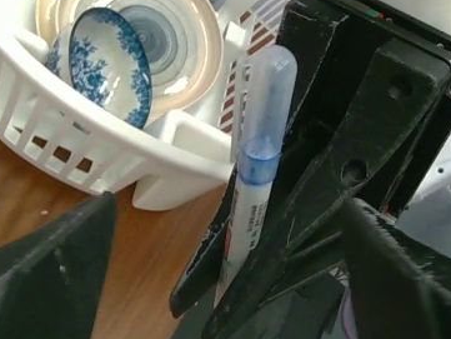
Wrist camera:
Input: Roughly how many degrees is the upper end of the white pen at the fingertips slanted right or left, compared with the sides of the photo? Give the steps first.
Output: Ends: upper (283, 46); lower (225, 302)
Result: right by 13 deg
